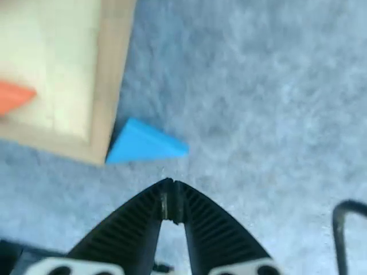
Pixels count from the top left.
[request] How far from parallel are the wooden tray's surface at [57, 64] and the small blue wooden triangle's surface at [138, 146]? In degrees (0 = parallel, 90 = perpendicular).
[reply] 2 degrees.
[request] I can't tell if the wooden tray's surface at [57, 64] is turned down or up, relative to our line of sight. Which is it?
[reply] Down.
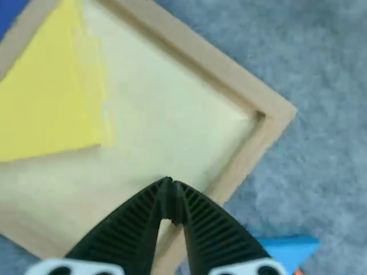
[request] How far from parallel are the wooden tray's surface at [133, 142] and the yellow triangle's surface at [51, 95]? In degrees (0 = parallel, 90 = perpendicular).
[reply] 4 degrees.
